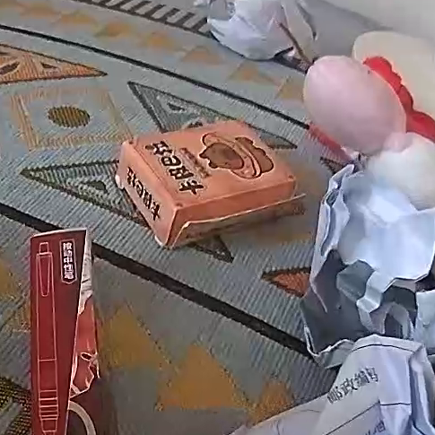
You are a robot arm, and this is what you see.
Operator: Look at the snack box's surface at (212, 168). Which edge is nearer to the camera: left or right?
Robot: the left edge
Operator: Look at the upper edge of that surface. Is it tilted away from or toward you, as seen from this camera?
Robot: away from me
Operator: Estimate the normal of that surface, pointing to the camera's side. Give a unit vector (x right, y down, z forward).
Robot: [0.22, -0.70, -0.68]
